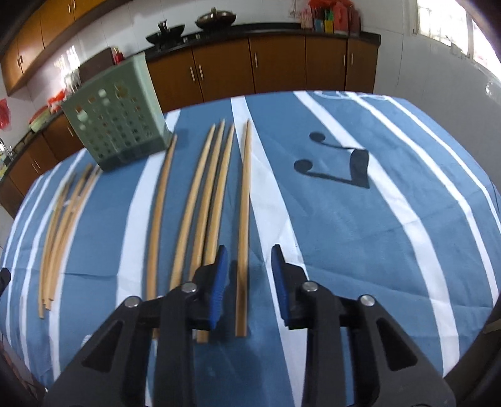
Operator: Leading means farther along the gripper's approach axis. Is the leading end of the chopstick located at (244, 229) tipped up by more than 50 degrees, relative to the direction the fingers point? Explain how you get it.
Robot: Ends: upper (248, 120); lower (240, 336)
Axis, lower to upper (right, down, forward): x=0.01, y=-0.78, z=0.62
Fingers: x=-0.01, y=-0.25, z=0.97
Result: No
